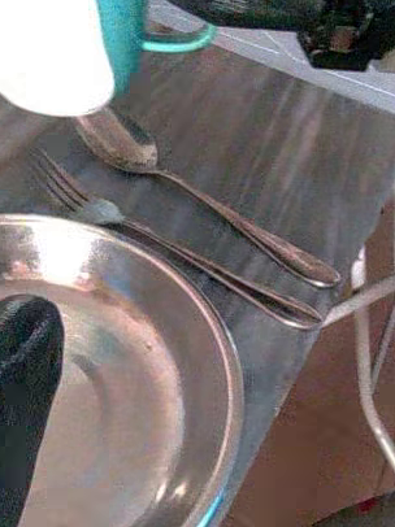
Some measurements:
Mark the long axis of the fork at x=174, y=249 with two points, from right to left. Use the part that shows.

x=319, y=326 and x=22, y=170

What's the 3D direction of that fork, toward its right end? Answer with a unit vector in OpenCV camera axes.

x=0.87, y=0.45, z=-0.21

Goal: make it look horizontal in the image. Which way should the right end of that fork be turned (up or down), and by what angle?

Turn it up by 28°.

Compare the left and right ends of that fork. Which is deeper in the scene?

Left.

